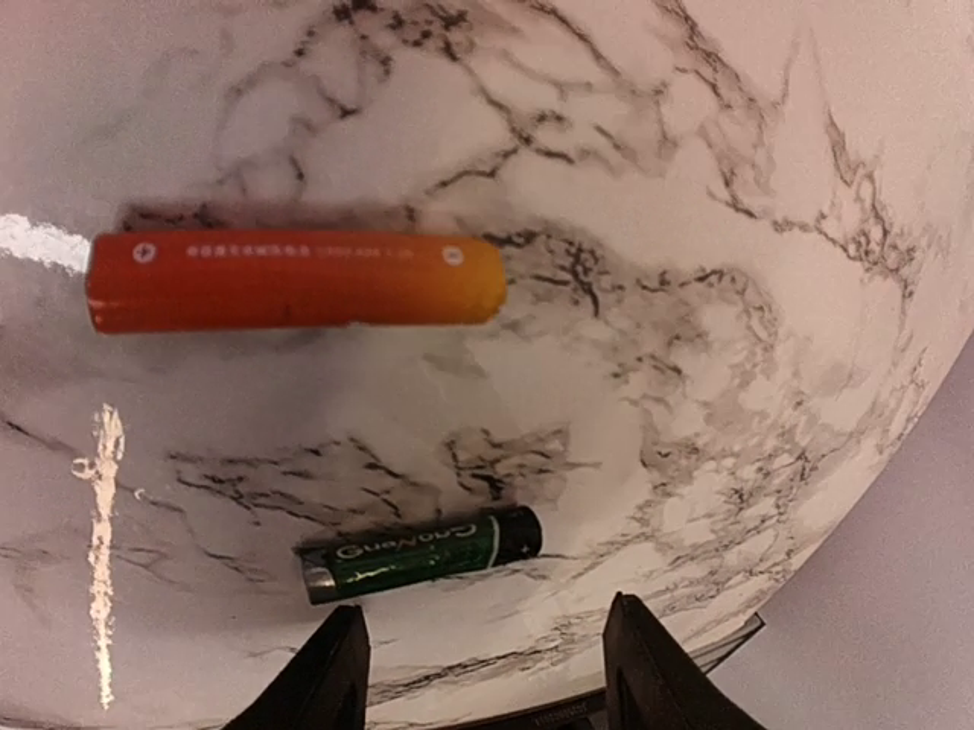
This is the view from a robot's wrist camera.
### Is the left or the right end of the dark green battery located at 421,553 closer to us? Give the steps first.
Ends: right 540,524; left 300,575
Axis, left to right (right, down, forward): [0.92, -0.11, 0.39]
Result: Left.

